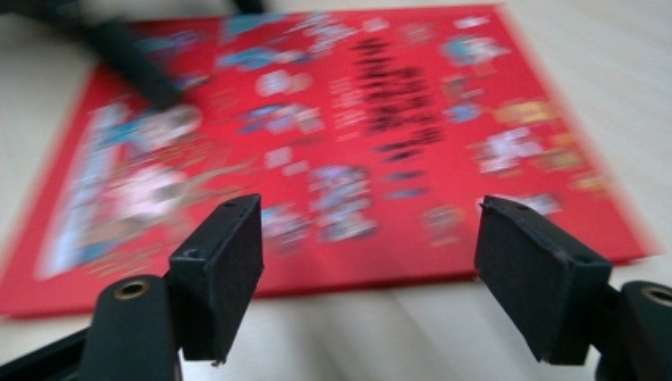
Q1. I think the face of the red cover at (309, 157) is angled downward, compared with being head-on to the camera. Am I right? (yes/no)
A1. No.

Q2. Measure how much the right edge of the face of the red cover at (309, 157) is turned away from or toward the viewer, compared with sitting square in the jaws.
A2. 0 degrees.

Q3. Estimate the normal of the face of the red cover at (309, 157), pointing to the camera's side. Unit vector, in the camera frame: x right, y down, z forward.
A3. [0.01, -0.51, -0.86]

